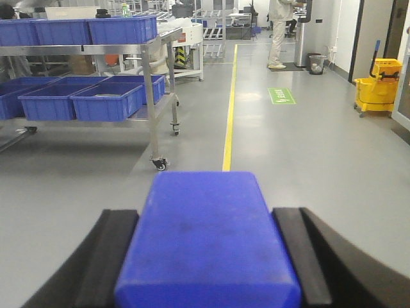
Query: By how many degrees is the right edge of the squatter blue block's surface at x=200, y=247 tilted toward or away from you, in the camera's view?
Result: 3 degrees toward
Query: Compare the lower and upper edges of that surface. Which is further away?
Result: upper
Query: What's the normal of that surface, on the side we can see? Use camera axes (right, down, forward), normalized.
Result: (-0.03, -0.91, -0.42)
